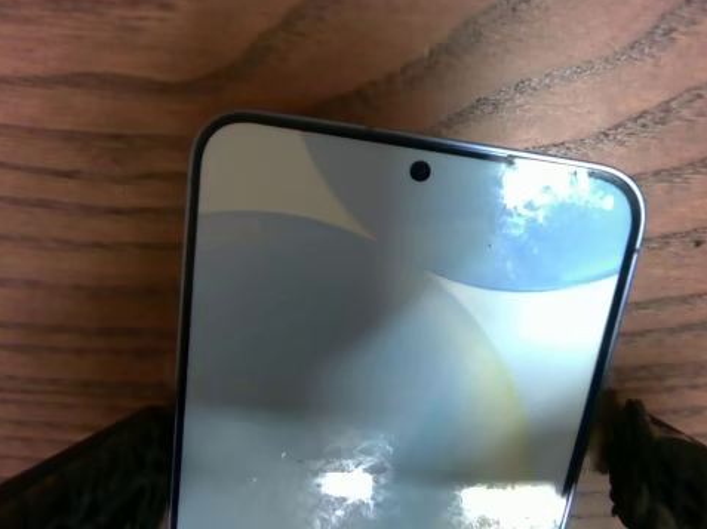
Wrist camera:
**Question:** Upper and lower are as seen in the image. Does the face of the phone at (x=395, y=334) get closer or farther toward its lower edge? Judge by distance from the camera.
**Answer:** Farther

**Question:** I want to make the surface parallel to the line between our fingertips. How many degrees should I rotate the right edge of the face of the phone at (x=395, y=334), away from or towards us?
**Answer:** 0 degrees

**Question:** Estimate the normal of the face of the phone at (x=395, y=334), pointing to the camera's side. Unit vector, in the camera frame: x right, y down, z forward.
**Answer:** [-0.09, 0.23, -0.97]

